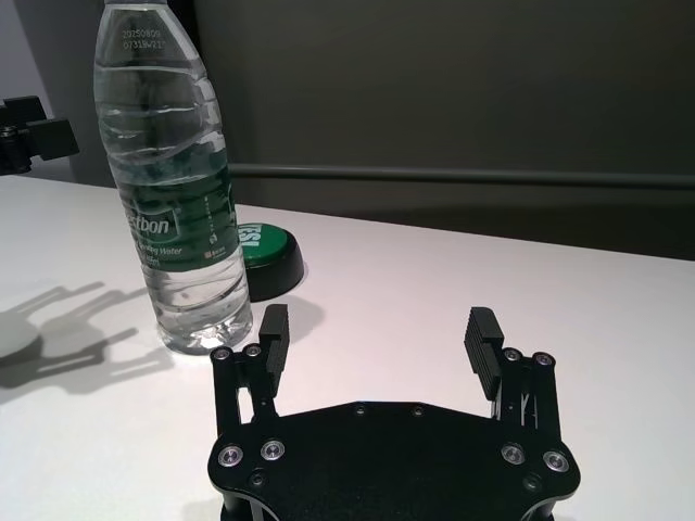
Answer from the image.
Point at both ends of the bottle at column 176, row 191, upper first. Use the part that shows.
column 136, row 0 and column 210, row 351
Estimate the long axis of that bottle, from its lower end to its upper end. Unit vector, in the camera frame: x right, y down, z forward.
(-0.01, -0.88, -0.48)
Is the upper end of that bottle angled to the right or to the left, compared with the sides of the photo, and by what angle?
12° to the left
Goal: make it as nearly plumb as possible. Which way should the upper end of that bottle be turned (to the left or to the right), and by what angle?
turn it 1° to the left
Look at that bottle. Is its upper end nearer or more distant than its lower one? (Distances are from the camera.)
nearer
